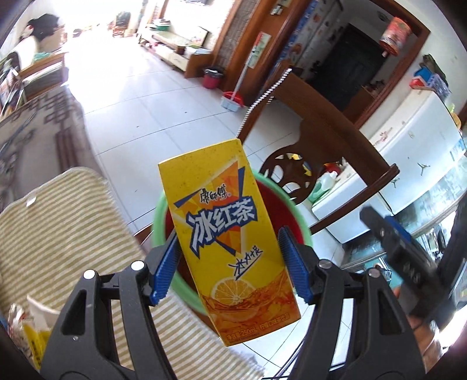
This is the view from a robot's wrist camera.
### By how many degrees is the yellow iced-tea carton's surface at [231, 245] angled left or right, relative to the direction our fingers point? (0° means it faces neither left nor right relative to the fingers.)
4° right

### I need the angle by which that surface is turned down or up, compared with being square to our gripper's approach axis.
28° up

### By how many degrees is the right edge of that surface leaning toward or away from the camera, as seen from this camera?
4° away

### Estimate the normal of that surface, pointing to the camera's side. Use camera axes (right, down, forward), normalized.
(0.09, -0.18, -0.98)

